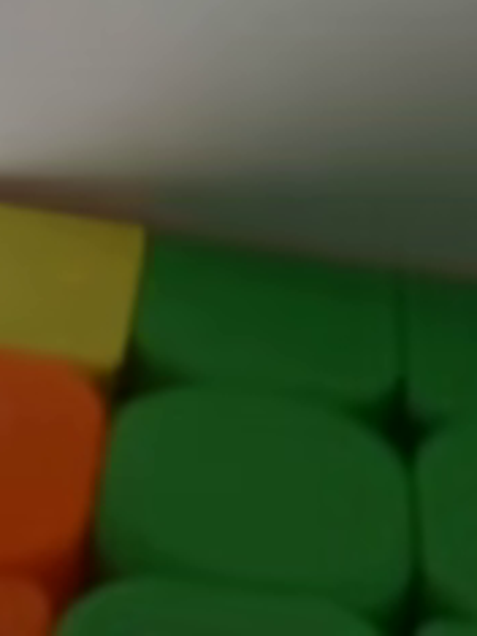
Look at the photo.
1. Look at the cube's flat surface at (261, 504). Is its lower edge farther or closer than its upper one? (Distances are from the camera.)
Closer
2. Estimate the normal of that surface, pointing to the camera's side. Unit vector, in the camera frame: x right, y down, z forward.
(0.13, -0.81, -0.58)
